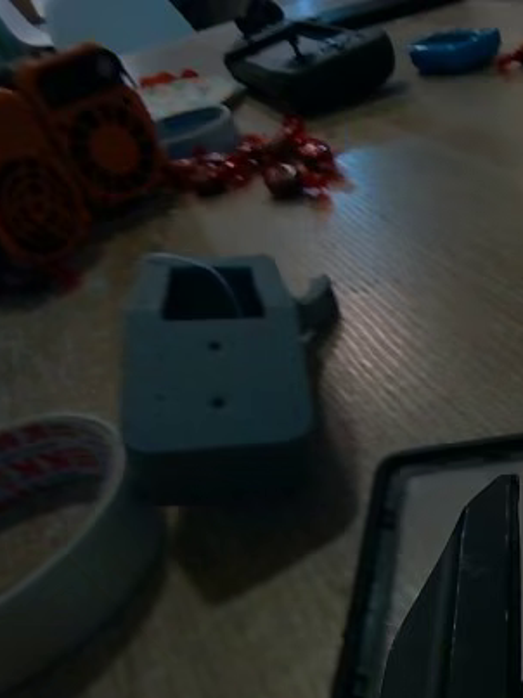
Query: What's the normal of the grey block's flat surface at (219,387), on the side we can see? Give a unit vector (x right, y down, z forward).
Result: [-0.03, -0.67, -0.75]
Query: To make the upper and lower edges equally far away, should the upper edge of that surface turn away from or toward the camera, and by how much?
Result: turn it 39° toward the camera
